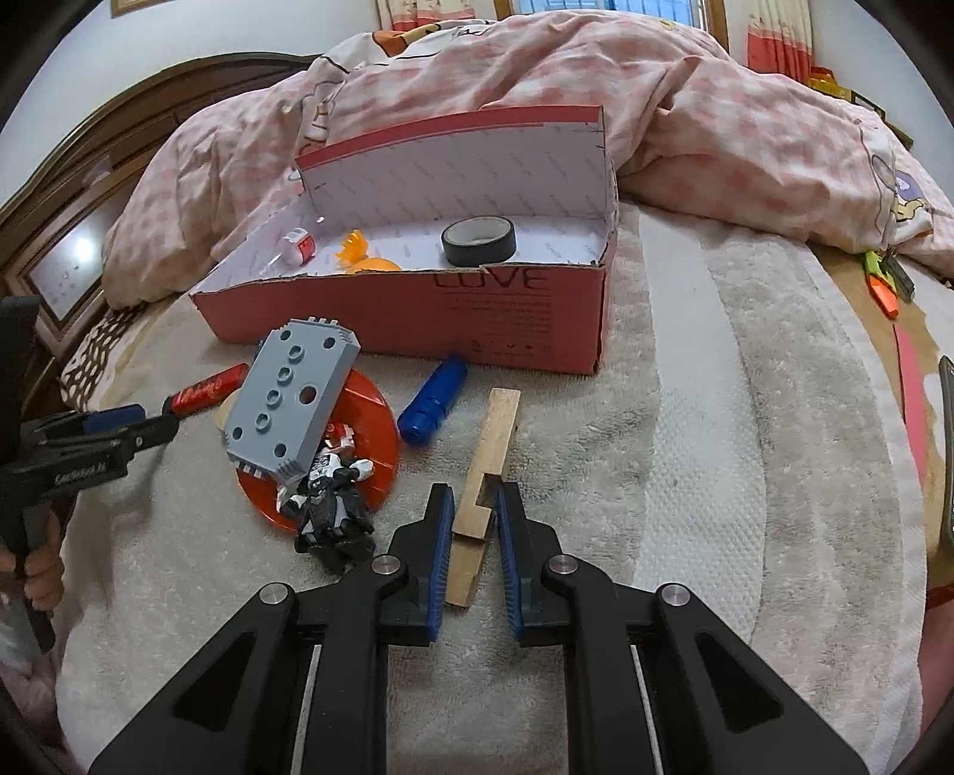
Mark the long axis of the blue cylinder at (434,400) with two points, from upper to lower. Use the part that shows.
(461,359) and (406,442)
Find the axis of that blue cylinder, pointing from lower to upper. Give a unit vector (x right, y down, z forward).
x=0.35, y=-0.63, z=0.70
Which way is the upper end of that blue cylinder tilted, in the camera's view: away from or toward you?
away
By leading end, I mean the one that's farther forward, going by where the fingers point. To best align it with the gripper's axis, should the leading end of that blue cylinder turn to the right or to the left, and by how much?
turn it left by 23 deg
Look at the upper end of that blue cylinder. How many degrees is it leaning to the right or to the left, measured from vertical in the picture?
right by 33 deg
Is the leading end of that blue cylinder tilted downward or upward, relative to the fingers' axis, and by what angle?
up by 29 deg
